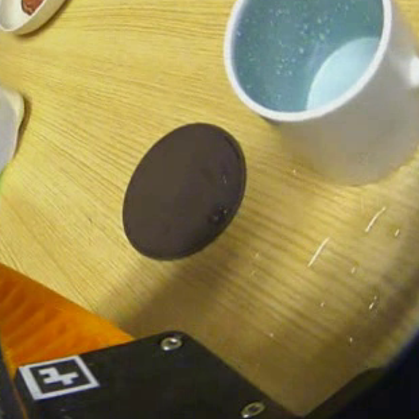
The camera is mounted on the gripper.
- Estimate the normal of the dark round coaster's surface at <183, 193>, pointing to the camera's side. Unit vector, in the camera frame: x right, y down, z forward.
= x=-0.47, y=-0.23, z=-0.85
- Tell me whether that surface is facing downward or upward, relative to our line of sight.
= up
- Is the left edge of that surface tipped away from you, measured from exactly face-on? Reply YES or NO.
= YES
